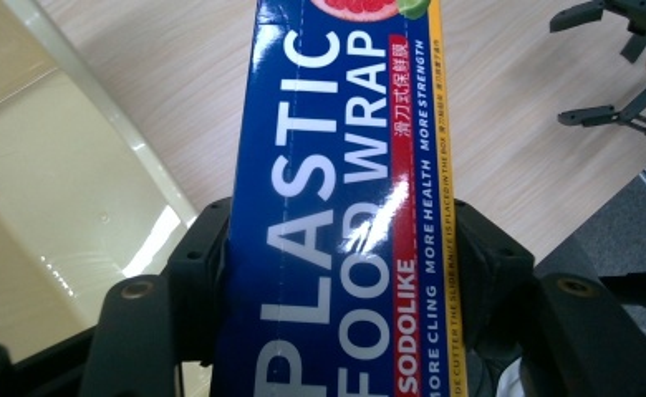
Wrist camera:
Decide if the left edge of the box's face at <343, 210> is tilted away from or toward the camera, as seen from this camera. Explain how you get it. Normal (right, down, forward): (0.08, -0.29, -0.95)
Result: toward
